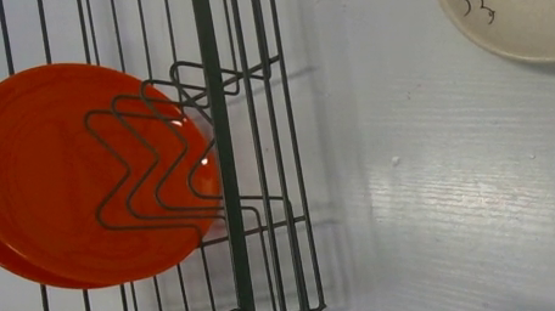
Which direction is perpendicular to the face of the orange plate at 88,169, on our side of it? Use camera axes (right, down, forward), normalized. (0.38, -0.23, -0.90)
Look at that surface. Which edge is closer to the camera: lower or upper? the lower edge
